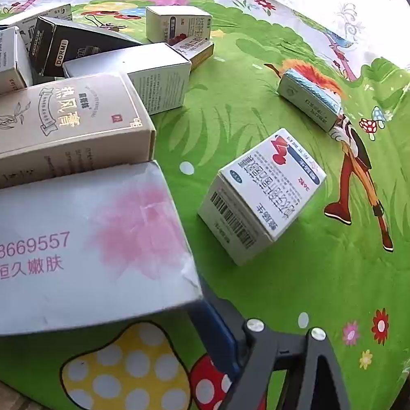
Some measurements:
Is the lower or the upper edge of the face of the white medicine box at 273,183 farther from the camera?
upper
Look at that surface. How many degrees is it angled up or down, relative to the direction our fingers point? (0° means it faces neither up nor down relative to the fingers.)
up by 44 degrees
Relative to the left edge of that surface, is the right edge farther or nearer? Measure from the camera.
farther
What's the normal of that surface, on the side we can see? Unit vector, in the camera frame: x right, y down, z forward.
x=0.29, y=-0.46, z=-0.84
